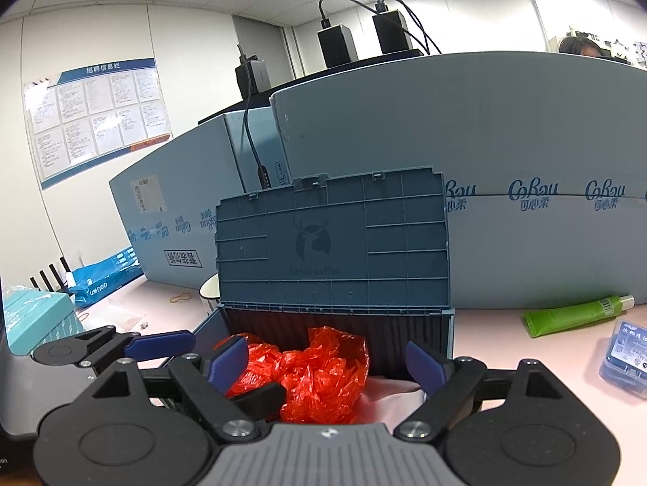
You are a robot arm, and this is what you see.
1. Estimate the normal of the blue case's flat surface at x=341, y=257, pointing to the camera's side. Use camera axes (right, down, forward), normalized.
[-0.42, -0.02, -0.91]
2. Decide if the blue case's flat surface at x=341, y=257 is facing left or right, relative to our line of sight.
left
